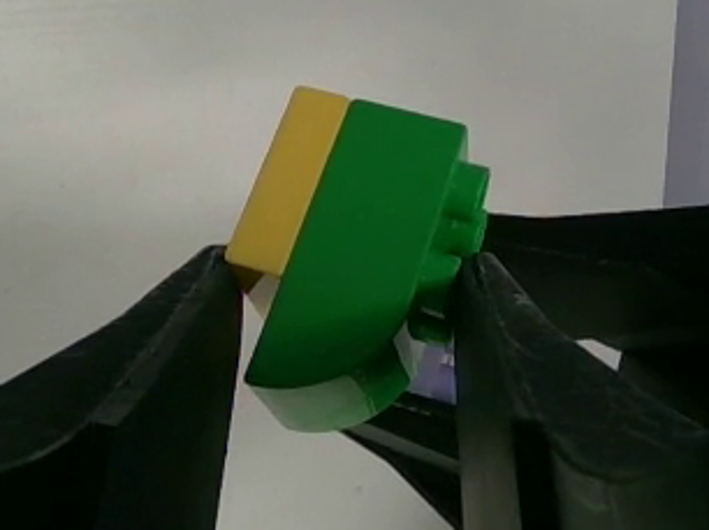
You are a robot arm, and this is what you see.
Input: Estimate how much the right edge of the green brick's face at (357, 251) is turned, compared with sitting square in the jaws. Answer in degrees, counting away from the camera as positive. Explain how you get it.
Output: Normal (right, down, forward): (-0.10, -0.31, -0.95)
Line between the fingertips: (1.00, 0.01, -0.02)
Result: -4
